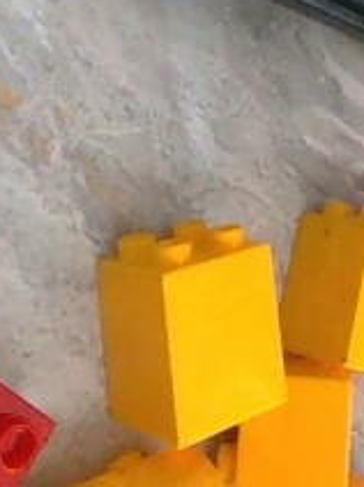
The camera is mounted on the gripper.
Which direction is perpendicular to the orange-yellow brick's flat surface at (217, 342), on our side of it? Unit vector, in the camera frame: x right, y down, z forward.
x=0.52, y=0.08, z=-0.85
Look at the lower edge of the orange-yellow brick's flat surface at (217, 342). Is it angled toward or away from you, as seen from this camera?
Away from me.
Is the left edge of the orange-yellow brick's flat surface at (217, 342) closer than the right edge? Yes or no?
Yes.
